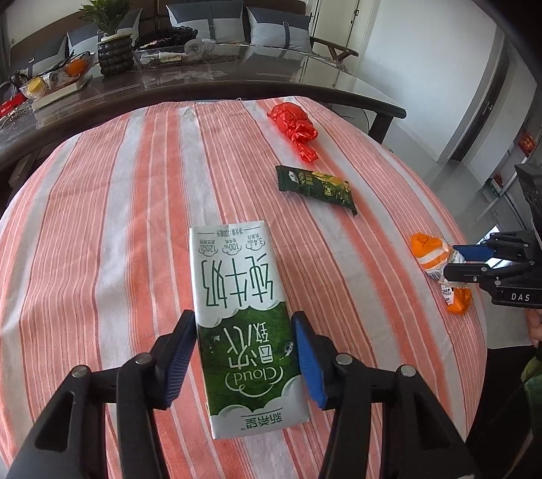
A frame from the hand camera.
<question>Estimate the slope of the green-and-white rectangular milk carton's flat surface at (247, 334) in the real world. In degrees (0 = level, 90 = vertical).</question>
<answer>5°.</answer>
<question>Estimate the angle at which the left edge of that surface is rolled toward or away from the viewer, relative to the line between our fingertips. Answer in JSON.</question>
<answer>{"direction": "toward", "degrees": 3}</answer>
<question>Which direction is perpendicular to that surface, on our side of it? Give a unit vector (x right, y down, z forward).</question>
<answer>[0.17, -0.51, -0.85]</answer>
